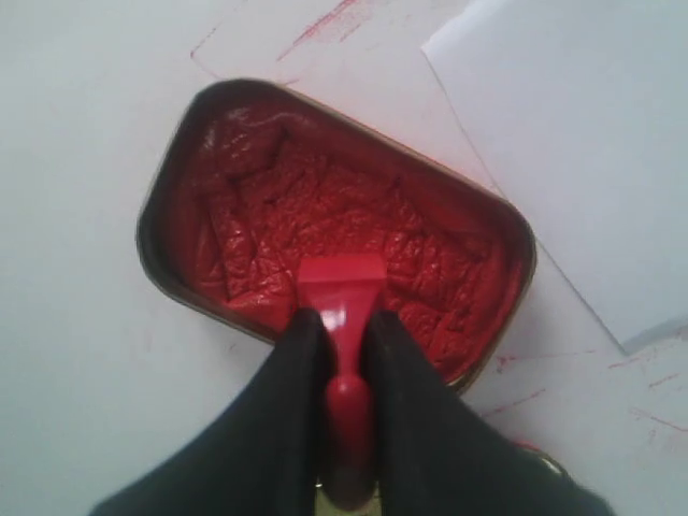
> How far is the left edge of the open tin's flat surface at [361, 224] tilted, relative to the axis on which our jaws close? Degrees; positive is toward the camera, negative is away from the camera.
-2
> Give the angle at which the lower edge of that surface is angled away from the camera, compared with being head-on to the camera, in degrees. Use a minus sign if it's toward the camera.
7
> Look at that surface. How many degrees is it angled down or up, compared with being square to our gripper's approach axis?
13 deg up.
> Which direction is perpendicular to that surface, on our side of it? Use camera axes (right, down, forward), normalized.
(-0.02, 0.18, -0.98)
